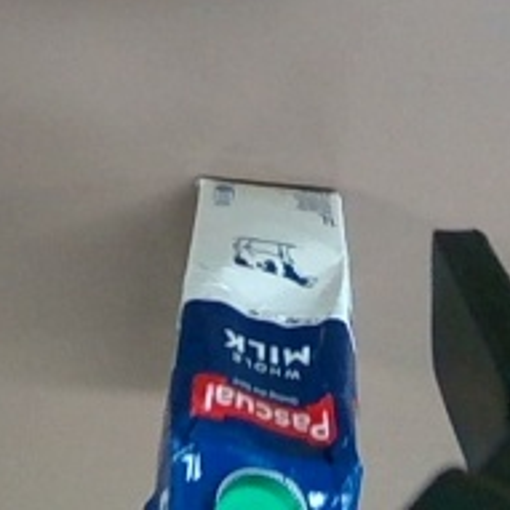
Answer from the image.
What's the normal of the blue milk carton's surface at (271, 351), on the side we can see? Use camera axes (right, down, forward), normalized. x=0.15, y=-0.82, z=-0.55
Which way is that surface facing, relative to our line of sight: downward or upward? up
